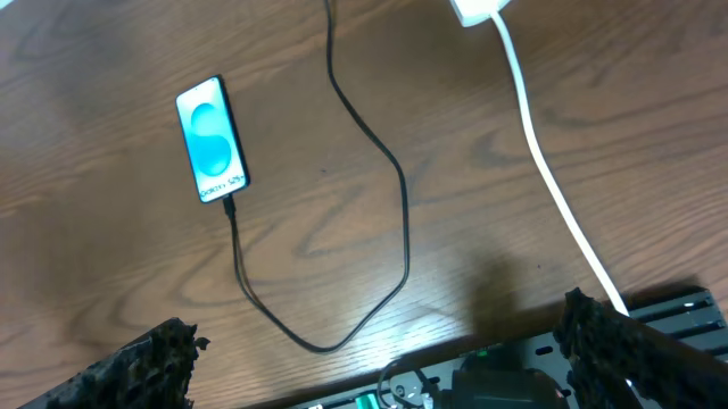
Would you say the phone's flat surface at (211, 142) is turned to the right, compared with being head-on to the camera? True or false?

false

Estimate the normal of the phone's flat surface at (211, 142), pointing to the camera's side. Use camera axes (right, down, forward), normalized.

x=-0.27, y=-0.02, z=-0.96

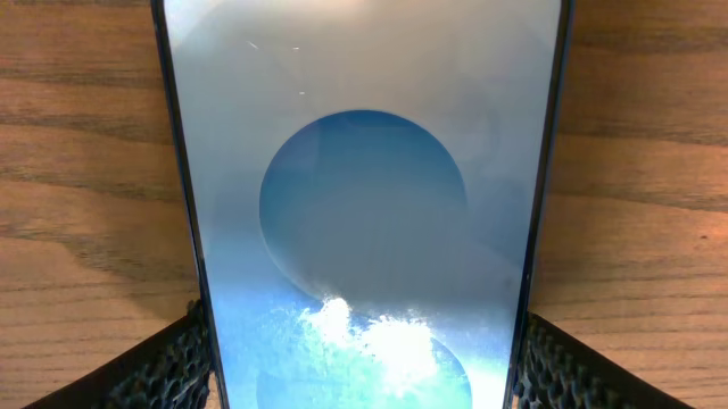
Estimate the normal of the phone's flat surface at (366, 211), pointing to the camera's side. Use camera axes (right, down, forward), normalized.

x=0.02, y=0.28, z=-0.96

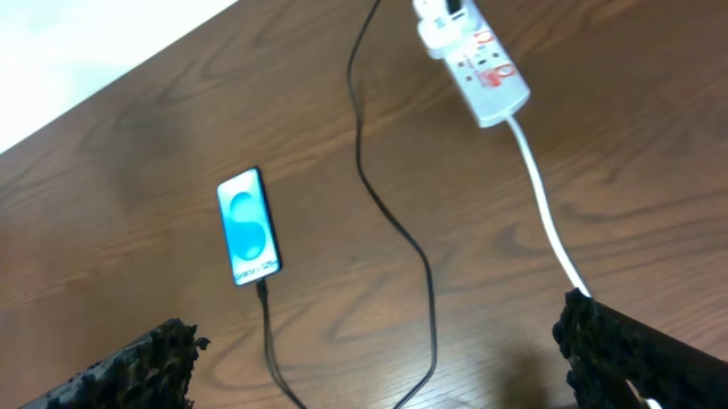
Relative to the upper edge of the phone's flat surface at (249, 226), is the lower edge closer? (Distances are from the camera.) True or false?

true

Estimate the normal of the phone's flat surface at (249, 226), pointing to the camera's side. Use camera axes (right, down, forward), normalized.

x=-0.31, y=-0.17, z=-0.93

